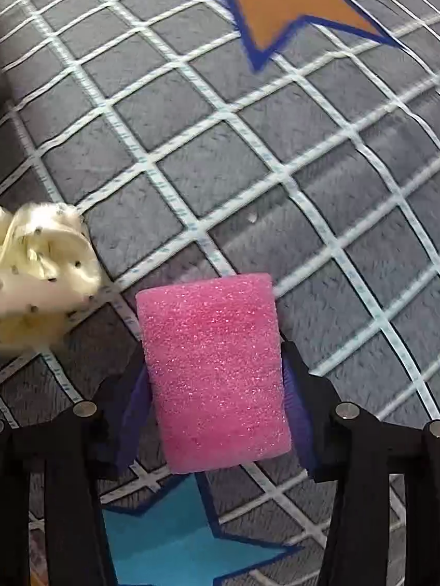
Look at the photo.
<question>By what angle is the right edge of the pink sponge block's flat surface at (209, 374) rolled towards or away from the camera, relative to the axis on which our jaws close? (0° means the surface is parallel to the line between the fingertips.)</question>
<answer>2 deg away.</answer>
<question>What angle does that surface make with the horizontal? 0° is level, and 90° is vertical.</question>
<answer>1 deg.</answer>
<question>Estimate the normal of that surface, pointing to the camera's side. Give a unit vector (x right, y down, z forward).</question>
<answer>[0.04, 0.01, -1.00]</answer>
